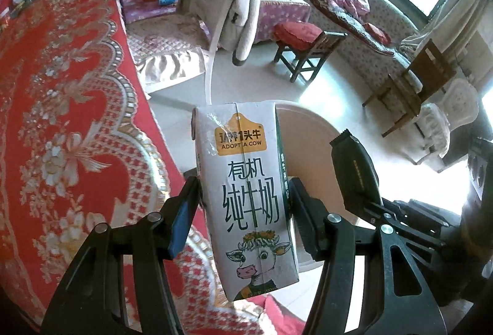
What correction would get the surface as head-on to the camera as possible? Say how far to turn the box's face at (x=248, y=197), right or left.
turn it left by 12 deg
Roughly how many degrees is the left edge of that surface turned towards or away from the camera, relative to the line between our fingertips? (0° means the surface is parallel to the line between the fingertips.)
towards by 10 deg
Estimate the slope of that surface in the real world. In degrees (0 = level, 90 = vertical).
17 deg
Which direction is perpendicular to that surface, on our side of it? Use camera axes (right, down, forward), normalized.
[0.20, -0.04, -0.98]
